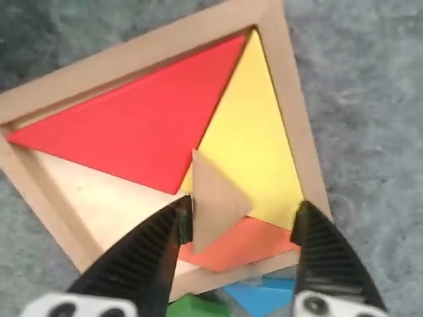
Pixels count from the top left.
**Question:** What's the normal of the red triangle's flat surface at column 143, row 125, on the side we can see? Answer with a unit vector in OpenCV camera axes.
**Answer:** (0.11, 0.36, -0.93)

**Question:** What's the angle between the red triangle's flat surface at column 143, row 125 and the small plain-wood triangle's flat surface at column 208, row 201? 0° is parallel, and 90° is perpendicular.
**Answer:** 23°

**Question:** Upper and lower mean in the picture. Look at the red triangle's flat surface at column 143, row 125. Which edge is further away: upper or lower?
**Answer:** Lower

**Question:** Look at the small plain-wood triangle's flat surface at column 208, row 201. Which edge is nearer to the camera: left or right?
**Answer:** Right

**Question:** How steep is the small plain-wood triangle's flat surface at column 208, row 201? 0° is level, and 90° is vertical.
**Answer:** 26°

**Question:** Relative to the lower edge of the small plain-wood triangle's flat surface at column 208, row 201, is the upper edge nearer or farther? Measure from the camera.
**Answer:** Nearer

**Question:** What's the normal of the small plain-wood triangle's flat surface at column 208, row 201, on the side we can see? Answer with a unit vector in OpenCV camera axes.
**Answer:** (-0.27, 0.27, -0.92)

